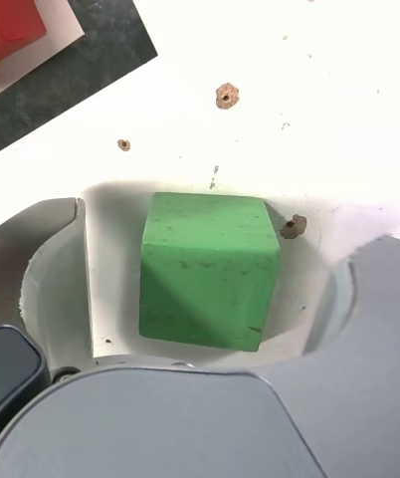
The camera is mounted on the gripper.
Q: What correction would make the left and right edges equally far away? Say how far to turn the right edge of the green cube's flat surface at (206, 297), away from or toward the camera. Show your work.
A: Normal (right, down, forward): (0.01, 0.47, -0.88)
Result: 0 deg
